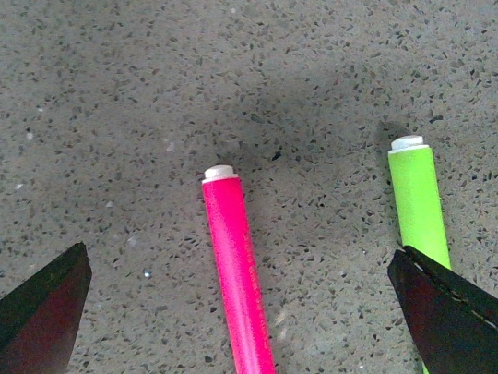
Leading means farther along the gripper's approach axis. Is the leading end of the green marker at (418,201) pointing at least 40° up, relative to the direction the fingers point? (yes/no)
Yes.
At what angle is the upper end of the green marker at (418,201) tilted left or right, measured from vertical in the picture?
Left by 12°.
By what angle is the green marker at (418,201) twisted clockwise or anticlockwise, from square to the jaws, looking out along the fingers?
Anticlockwise by 11°.
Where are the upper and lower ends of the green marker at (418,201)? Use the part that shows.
(404,136) and (431,269)
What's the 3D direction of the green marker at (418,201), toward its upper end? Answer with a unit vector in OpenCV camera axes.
(-0.15, -0.99, 0.05)
